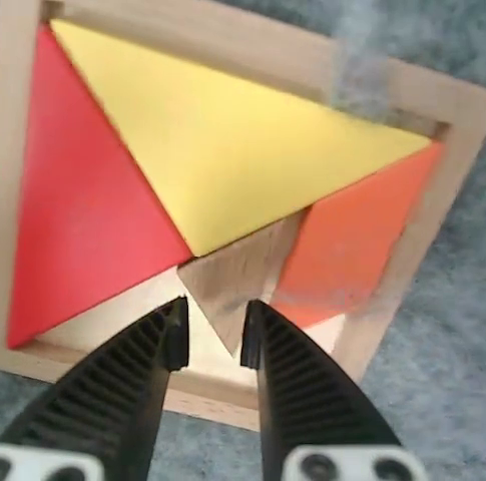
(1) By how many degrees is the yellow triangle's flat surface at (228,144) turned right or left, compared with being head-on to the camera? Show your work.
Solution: Normal (right, down, forward): x=0.01, y=0.37, z=-0.93
Result: left by 1°
